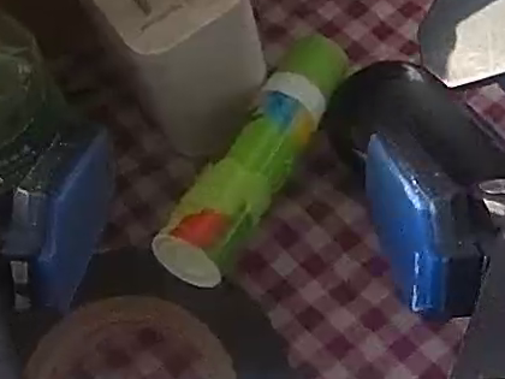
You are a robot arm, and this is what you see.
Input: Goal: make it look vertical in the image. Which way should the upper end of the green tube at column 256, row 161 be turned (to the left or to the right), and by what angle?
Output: Turn it 34° left.
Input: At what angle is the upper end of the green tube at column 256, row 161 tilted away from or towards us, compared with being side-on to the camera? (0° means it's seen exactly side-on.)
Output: 34° away.
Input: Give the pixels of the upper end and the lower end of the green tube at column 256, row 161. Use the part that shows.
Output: column 334, row 43 and column 176, row 277
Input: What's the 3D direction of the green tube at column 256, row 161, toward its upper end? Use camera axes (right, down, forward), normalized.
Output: [0.47, -0.71, 0.53]
